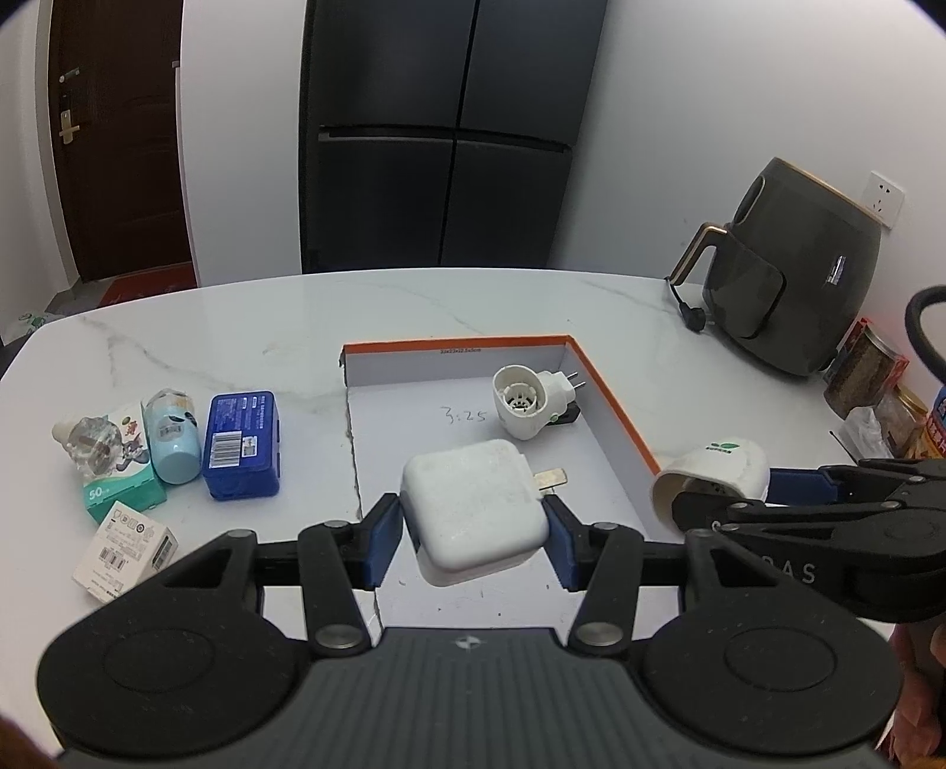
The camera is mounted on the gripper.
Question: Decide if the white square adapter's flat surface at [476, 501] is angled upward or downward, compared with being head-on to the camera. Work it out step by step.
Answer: Normal (right, down, forward): x=0.16, y=-0.65, z=-0.74
Result: up

